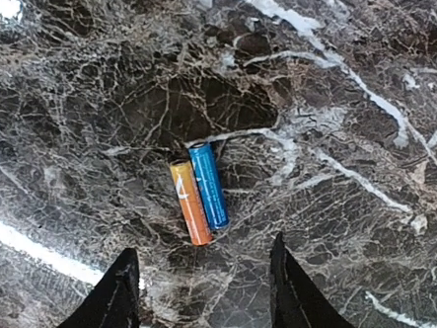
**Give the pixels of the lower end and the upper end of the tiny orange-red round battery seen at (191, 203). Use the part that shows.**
(203, 245) and (179, 161)

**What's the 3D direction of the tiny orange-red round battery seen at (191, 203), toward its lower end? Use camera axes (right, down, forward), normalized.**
[0.24, 0.93, 0.27]

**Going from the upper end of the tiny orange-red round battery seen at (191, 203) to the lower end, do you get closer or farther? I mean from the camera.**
farther

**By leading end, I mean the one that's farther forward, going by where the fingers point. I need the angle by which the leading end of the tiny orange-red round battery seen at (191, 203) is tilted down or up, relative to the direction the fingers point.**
up by 68°

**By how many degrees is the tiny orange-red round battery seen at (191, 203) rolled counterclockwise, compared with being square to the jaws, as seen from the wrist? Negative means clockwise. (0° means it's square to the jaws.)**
15

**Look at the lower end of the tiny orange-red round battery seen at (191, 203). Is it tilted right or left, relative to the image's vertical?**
right

